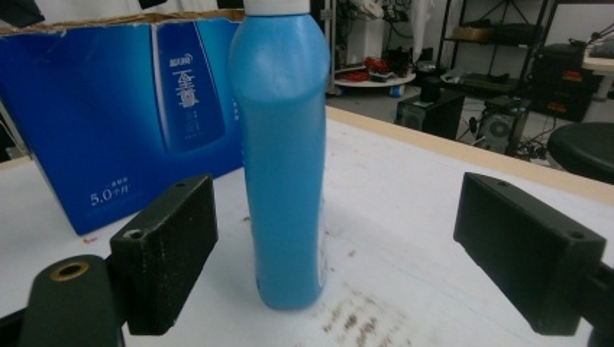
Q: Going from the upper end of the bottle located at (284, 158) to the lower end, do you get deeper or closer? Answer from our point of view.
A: Deeper
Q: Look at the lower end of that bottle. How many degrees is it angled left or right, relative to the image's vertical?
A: Right by 4°
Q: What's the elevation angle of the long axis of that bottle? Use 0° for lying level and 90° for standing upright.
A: 87°
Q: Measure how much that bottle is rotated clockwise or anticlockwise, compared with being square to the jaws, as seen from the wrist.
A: Anticlockwise by 2°
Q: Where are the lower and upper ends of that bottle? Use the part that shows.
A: (294, 308) and (275, 0)
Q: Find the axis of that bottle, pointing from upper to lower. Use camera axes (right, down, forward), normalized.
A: (0.03, 0.89, 0.45)
